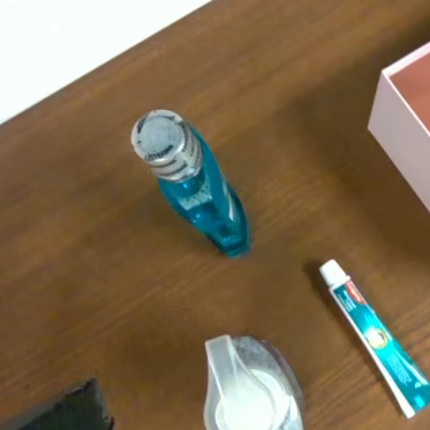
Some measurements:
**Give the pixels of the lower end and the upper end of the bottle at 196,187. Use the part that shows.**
244,252 and 145,115

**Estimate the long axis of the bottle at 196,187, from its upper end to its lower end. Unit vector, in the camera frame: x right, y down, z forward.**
(0.33, 0.46, 0.83)

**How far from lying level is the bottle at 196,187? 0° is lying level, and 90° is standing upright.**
77 degrees

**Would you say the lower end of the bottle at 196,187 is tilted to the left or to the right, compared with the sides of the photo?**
right

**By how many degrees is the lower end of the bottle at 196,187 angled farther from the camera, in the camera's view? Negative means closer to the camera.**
54

